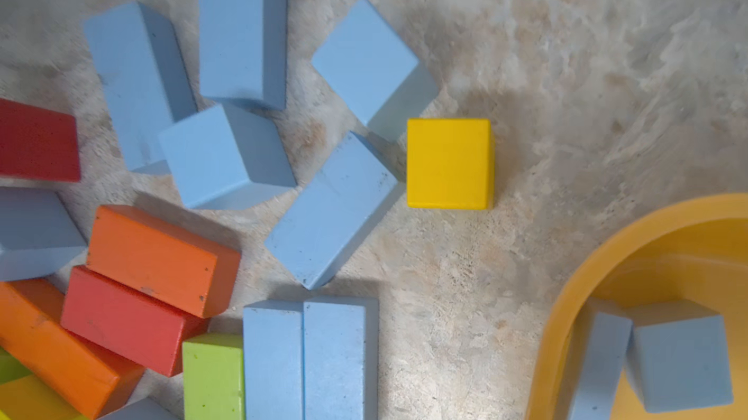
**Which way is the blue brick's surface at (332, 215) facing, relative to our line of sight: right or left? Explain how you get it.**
Normal (right, down, forward): x=-0.41, y=-0.02, z=-0.91
Result: Left.

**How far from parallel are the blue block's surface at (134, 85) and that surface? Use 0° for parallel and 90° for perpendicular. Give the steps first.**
Normal (right, down, forward): x=-0.39, y=-0.02, z=-0.92
Other normal: x=-0.41, y=-0.02, z=-0.91
Result: 1°.

